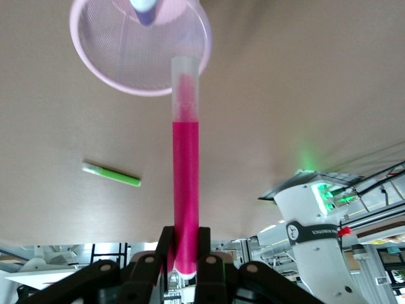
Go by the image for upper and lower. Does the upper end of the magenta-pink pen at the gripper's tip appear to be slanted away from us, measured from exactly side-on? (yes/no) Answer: no
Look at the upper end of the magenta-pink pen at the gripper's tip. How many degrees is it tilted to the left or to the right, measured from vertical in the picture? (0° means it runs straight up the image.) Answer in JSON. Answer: {"direction": "none", "degrees": 0}
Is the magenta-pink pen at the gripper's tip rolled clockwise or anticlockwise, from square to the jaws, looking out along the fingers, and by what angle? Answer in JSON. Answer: {"direction": "clockwise", "degrees": 1}
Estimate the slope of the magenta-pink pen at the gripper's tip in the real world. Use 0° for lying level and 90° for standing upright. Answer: 52°
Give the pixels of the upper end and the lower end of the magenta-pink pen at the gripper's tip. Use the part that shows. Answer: (185,56) and (187,279)
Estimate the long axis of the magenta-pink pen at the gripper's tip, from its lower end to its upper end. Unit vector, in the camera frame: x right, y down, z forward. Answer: [0.00, -0.99, -0.13]
